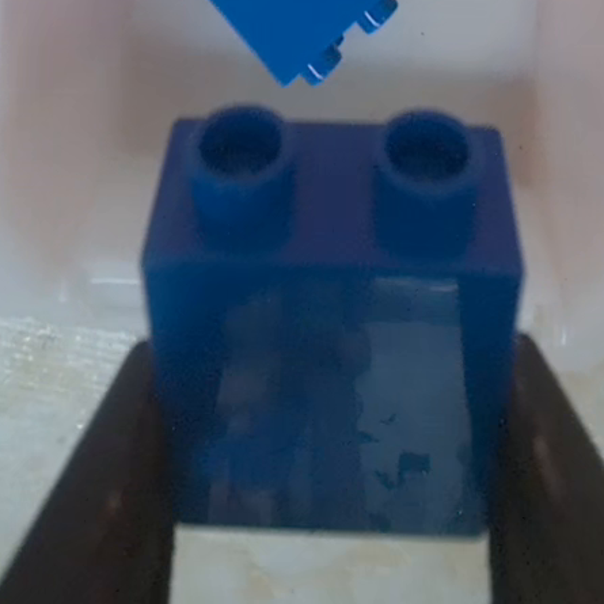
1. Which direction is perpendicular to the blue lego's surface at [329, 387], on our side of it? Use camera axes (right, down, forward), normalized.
x=-0.05, y=0.68, z=-0.73
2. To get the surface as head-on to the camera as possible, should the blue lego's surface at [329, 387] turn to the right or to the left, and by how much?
Turn it right by 2 degrees
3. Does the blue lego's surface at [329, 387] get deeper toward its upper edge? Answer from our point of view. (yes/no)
No
